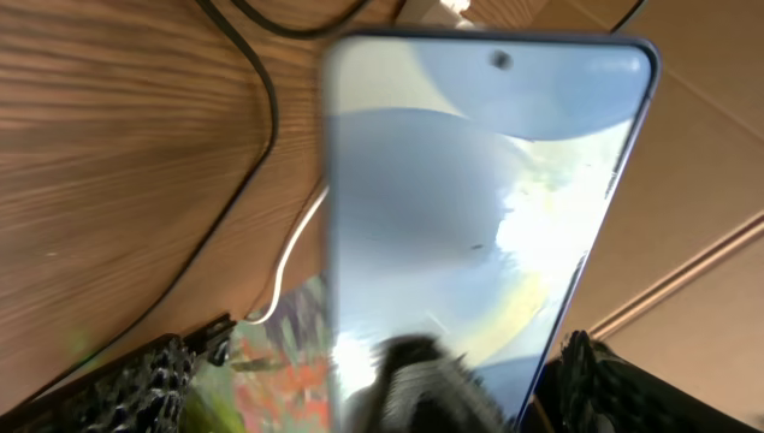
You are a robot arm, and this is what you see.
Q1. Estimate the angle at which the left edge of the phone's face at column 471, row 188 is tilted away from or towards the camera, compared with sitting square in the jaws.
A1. Towards the camera by 6 deg

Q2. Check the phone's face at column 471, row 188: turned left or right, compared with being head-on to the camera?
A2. Right

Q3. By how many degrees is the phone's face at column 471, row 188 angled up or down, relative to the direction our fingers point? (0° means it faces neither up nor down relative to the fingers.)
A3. Down by 7 deg

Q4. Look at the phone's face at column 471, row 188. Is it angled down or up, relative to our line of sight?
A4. Down

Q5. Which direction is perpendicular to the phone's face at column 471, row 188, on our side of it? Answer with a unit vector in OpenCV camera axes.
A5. x=0.11, y=0.55, z=-0.83

